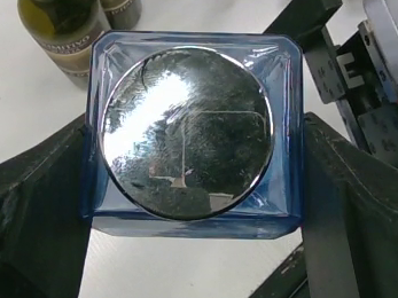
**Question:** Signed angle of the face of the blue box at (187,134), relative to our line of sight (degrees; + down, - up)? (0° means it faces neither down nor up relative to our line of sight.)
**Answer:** -6

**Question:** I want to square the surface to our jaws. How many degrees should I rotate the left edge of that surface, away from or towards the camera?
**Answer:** turn it away from the camera by 4 deg

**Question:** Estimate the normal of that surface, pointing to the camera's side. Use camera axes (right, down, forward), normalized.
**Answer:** x=0.01, y=-0.08, z=-1.00

